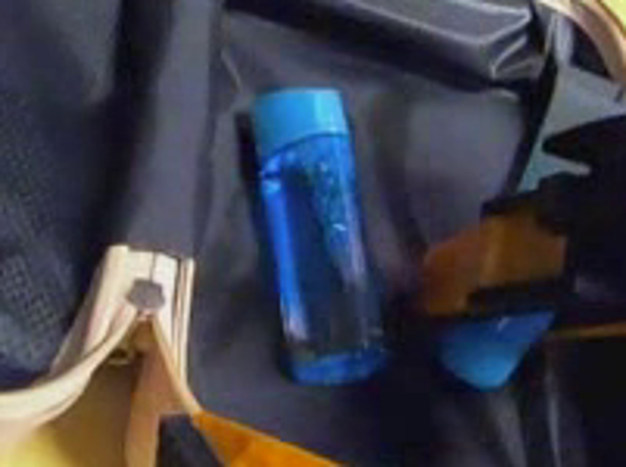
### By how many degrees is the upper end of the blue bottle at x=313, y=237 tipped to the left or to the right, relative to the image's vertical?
8 deg to the left.

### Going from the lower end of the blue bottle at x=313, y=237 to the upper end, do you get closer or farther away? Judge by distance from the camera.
Farther away.

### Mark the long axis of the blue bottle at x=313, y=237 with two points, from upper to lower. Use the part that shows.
x=289, y=87 and x=330, y=387

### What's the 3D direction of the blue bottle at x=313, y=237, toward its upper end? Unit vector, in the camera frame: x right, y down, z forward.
(-0.12, -0.87, 0.48)

